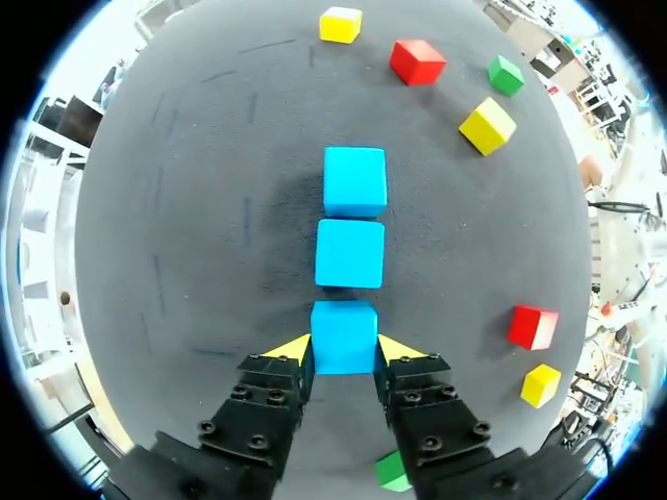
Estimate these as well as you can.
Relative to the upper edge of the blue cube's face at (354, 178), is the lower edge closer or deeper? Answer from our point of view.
closer
